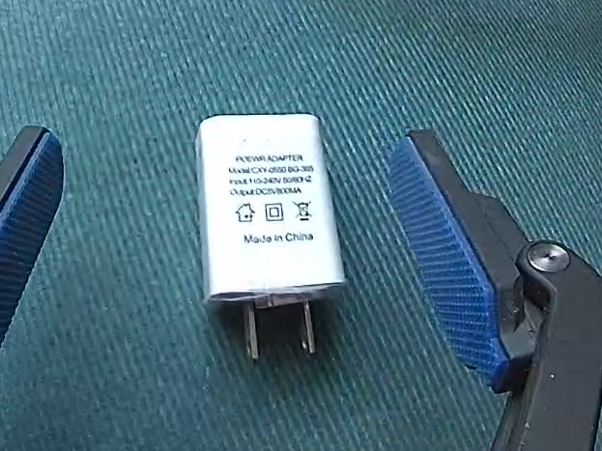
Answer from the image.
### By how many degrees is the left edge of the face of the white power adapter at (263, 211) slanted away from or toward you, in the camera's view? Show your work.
Normal (right, down, forward): x=0.18, y=-0.30, z=-0.94
Result: toward by 8°

